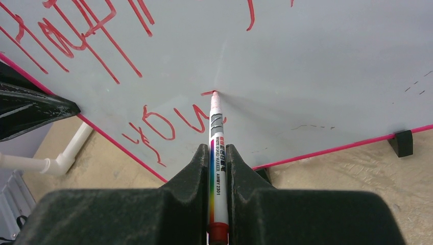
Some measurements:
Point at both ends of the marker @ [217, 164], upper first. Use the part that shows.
[216, 91] and [219, 244]
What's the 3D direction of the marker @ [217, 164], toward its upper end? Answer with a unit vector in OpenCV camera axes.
(-0.01, -0.52, 0.86)
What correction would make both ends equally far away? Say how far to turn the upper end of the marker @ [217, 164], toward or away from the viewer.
Turn it 55° toward the viewer.
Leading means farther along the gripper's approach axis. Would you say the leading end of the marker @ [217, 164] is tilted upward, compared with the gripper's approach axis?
No.
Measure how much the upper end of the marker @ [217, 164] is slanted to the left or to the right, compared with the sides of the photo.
1° to the left.
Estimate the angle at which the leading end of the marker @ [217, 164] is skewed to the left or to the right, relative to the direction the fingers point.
1° to the left.
